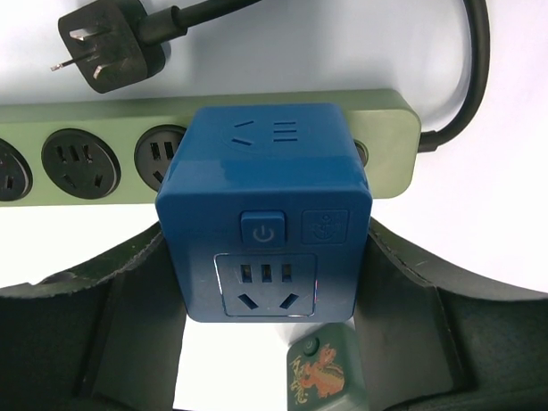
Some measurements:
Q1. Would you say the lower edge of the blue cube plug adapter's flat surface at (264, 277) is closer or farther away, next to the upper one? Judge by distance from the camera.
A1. farther away

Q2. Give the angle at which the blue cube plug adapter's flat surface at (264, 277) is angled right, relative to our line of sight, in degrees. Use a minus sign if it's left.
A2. -2

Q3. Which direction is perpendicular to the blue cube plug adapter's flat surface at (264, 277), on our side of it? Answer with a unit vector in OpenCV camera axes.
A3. x=0.00, y=0.54, z=-0.84

